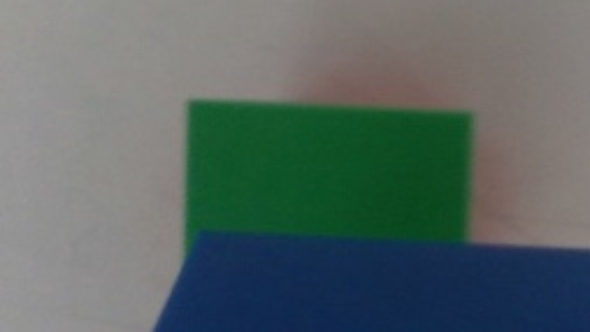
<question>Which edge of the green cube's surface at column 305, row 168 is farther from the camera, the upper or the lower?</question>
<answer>upper</answer>
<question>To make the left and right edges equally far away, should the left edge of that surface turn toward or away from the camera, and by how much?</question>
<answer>turn it away from the camera by 4 degrees</answer>
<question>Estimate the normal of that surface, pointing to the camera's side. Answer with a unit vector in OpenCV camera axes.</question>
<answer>(0.05, -0.17, -0.98)</answer>
